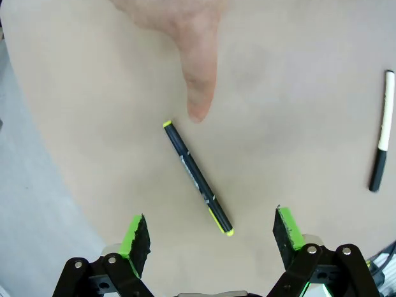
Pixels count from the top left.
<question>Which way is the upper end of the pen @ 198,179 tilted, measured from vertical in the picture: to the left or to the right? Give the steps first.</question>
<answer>Ends: upper 166,121; lower 230,235
Result: To the left.</answer>
